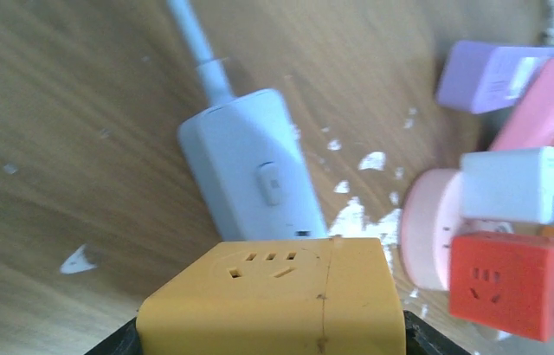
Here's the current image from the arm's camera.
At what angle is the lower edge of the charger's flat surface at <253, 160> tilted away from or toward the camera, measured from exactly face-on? Toward the camera by 4 degrees.
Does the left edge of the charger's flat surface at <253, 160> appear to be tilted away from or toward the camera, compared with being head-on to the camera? Toward the camera.
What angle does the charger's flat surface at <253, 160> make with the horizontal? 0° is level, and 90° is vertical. 0 degrees.
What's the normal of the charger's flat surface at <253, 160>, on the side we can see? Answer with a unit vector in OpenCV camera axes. x=0.60, y=-0.02, z=-0.80
